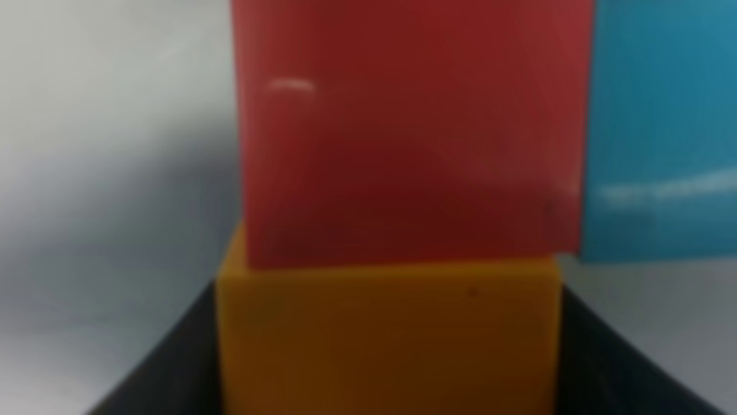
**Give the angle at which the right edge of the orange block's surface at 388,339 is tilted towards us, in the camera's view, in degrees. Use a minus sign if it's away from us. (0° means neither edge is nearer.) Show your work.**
Normal (right, down, forward): [0.06, 0.29, -0.96]
Result: -6

